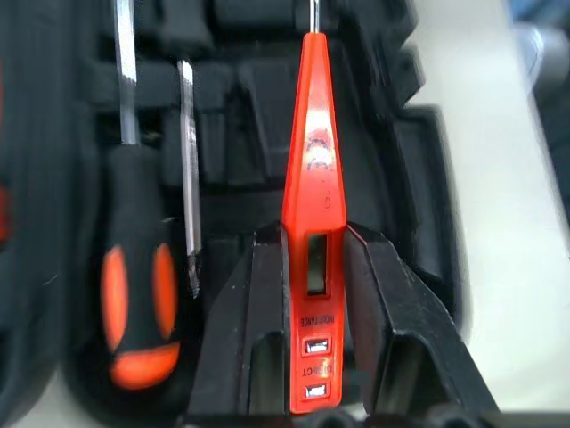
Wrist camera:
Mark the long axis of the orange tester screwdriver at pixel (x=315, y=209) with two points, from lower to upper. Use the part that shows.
(x=316, y=414) and (x=314, y=0)
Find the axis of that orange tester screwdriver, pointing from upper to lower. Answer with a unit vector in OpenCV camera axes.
x=0.01, y=1.00, z=0.01
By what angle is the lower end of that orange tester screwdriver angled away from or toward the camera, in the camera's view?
0 degrees
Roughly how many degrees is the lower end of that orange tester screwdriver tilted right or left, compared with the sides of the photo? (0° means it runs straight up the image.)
0 degrees
